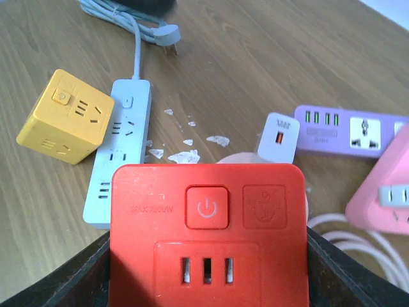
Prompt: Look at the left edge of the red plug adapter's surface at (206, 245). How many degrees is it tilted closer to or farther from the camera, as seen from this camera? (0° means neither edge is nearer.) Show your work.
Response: Normal (right, down, forward): (-0.02, -0.14, -0.99)
Result: Farther by 1°

